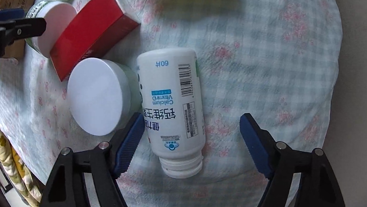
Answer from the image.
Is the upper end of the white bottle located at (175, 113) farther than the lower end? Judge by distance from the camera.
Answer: no
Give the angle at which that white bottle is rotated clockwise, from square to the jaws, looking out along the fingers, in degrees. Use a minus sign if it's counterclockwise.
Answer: -5
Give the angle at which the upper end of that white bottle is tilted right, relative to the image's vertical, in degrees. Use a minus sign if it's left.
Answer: -6
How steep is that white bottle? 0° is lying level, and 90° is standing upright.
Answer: 3°
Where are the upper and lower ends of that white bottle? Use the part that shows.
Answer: (169, 47) and (183, 178)
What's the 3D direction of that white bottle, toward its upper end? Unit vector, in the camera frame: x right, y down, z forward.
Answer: (-0.09, -0.98, -0.20)
